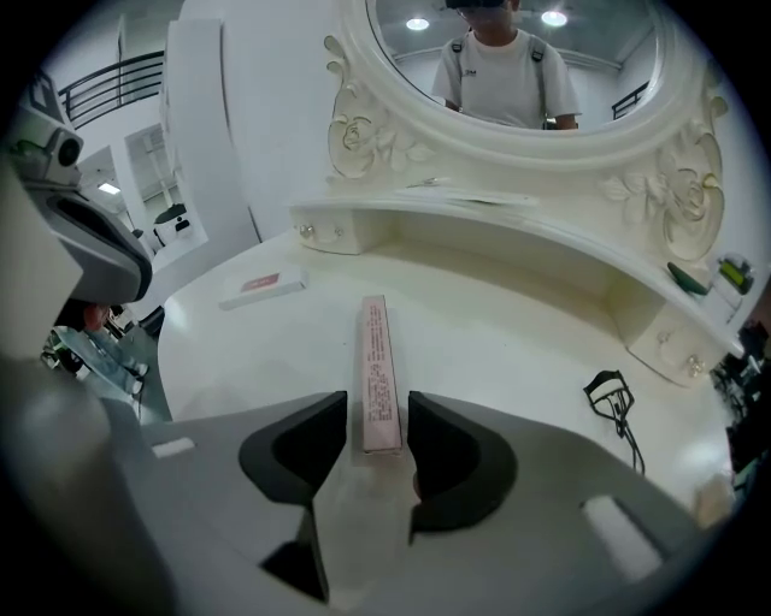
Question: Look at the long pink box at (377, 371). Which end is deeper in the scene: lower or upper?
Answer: The upper end

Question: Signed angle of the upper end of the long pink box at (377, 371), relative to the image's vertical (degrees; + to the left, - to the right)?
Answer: 4

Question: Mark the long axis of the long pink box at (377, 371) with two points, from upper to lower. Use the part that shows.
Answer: (372, 295) and (383, 453)

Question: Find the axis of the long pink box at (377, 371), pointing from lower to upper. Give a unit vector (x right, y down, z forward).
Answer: [-0.09, -0.64, 0.76]

